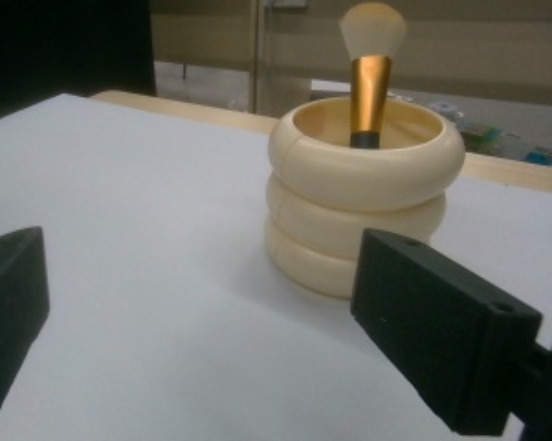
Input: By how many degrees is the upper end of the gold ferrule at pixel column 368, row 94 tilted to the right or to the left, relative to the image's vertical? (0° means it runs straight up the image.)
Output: right by 6°
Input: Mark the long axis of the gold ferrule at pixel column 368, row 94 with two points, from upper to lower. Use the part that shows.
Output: column 372, row 55 and column 364, row 131
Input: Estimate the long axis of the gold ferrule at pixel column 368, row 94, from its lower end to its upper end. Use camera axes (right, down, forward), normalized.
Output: [0.10, -0.99, 0.00]
